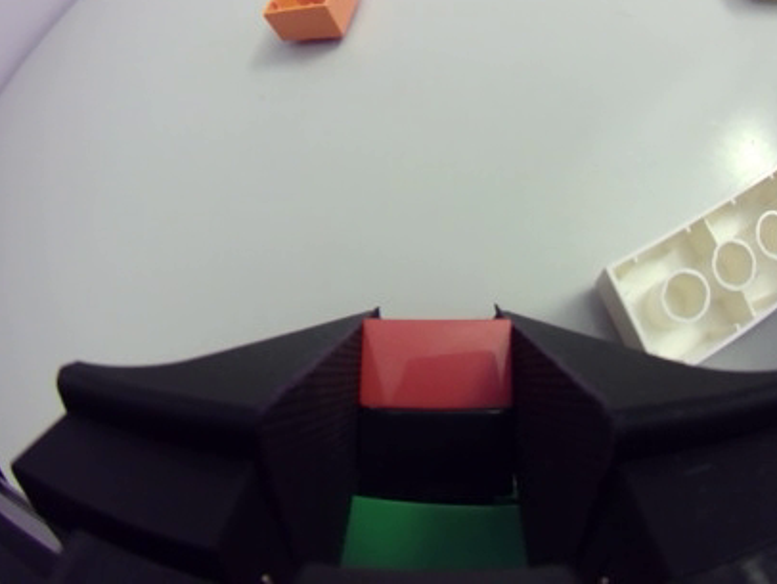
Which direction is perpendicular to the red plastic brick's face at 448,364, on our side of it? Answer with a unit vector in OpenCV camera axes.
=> [-0.16, -0.11, -0.98]
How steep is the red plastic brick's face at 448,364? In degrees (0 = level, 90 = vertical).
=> 10 degrees
